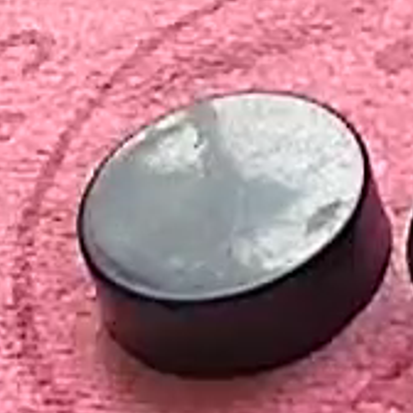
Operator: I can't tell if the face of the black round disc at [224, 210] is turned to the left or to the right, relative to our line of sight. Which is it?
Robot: left
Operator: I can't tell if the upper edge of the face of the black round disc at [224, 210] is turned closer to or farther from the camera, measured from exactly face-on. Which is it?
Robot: farther
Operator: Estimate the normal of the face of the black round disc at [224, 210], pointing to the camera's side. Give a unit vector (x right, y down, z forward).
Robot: x=-0.26, y=-0.71, z=-0.65
